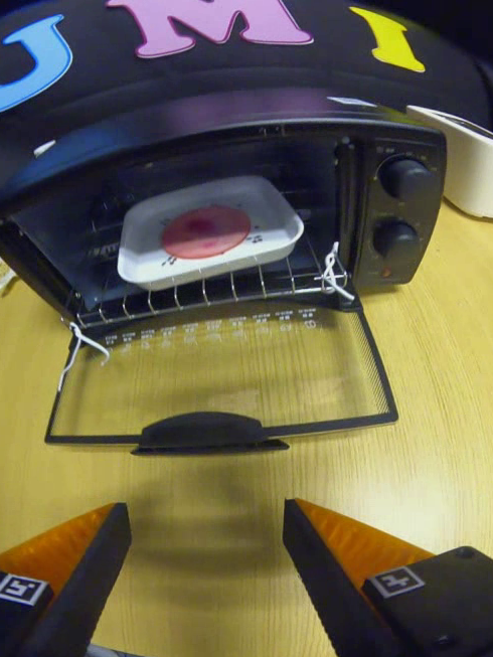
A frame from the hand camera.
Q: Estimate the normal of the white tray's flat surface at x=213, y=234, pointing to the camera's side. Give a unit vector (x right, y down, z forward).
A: (-0.17, -0.53, -0.83)
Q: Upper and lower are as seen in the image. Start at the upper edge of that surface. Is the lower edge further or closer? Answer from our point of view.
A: Closer.
